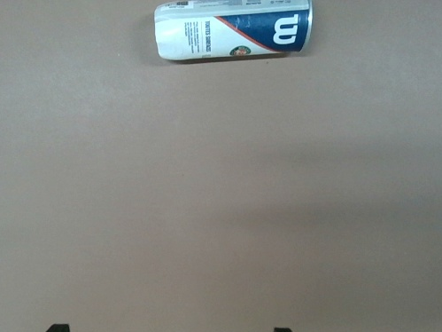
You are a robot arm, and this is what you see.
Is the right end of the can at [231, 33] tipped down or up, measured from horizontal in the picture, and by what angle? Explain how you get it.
Ends: right [310, 31]; left [155, 35]
Result: 2° up
